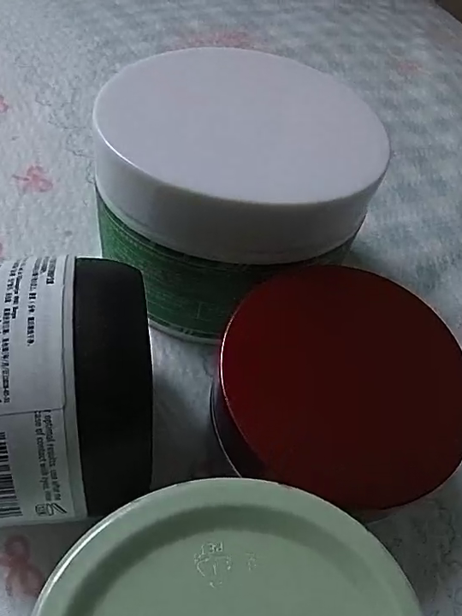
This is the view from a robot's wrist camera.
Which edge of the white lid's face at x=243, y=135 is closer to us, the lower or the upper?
lower
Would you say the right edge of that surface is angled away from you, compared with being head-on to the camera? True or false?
true
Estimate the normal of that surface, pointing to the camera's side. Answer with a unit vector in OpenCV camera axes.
[0.15, -0.55, -0.82]
